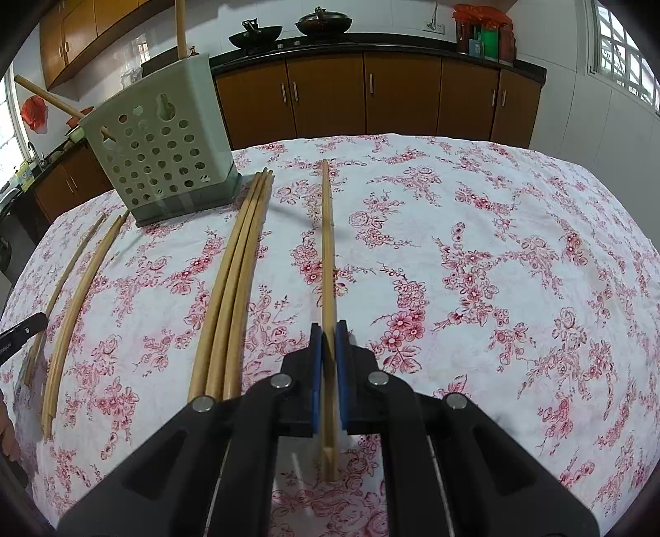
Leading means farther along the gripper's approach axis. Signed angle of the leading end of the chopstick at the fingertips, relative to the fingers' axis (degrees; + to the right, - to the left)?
-1

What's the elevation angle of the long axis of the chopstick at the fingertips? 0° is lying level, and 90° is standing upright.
1°

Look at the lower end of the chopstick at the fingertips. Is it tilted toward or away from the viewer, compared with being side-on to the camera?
Toward

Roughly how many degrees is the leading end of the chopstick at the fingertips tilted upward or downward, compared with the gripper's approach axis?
Up by 34°

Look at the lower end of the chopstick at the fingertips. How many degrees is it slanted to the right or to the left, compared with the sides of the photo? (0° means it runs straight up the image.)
Right by 1°

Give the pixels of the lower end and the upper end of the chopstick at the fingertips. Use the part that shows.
330,481 and 326,159

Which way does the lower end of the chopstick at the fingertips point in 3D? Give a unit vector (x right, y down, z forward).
[0.01, 0.75, -0.66]

